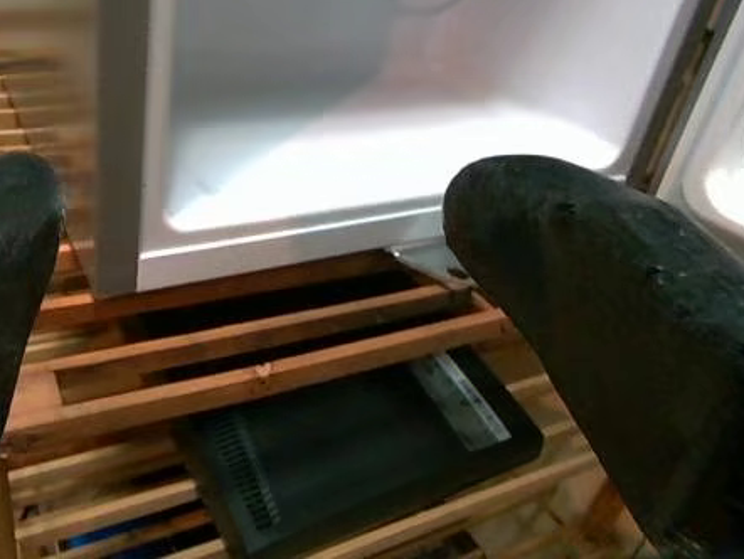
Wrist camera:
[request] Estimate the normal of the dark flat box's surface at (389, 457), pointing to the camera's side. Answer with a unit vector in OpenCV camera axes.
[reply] (0.26, -0.74, -0.62)
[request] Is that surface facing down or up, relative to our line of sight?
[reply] up
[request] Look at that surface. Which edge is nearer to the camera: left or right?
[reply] the left edge
